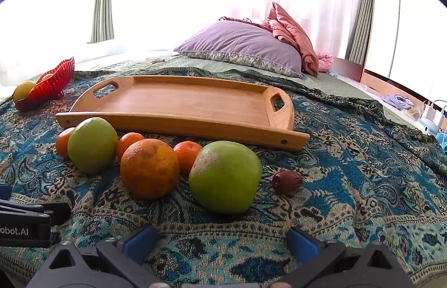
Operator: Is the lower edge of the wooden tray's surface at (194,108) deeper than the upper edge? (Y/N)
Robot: N
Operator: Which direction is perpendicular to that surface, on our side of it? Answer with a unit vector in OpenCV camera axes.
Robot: x=0.09, y=-0.87, z=-0.49
